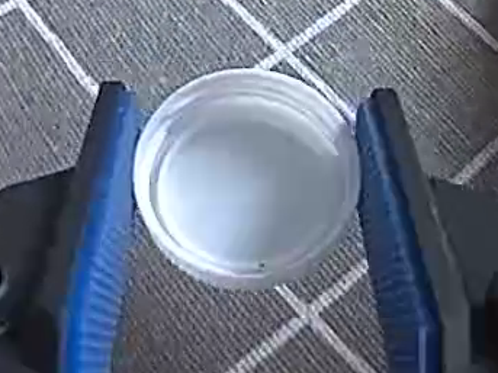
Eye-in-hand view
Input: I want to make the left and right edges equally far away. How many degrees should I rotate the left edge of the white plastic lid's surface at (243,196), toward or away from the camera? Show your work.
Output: Normal (right, down, forward): [0.00, -0.11, -0.99]
Result: 0°
